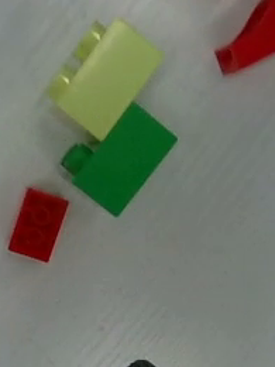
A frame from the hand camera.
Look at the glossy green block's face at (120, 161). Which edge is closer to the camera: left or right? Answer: The left edge.
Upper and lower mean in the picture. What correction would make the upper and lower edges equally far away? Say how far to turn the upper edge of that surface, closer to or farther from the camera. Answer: Turn it farther from the camera by 3 degrees.
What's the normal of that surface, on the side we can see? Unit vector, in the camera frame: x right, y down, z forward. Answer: (0.22, 0.08, -0.97)
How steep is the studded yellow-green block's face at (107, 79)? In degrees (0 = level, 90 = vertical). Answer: 3 degrees.
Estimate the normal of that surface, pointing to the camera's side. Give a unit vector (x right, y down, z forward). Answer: (0.20, 0.04, -0.98)
